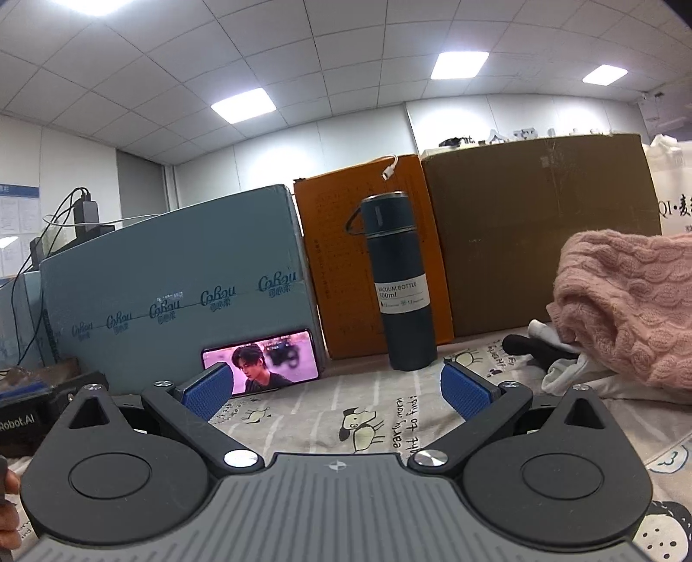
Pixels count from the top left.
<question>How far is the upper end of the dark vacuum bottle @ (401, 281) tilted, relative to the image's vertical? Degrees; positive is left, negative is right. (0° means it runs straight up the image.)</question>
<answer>9</answer>
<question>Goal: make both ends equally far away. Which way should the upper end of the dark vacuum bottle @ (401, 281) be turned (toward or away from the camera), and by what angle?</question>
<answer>turn it away from the camera by 8°</answer>
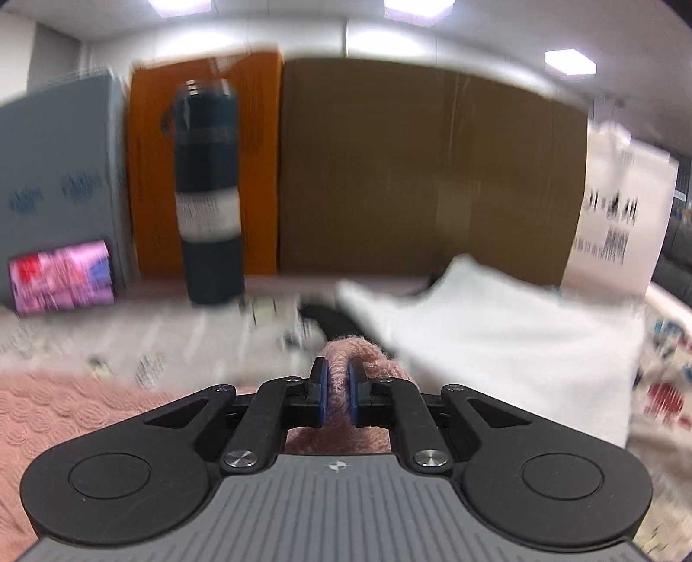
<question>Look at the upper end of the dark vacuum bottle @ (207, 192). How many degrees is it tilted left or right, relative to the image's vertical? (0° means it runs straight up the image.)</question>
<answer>left by 4°</answer>
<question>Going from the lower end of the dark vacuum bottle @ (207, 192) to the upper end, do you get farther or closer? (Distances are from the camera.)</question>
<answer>closer</answer>
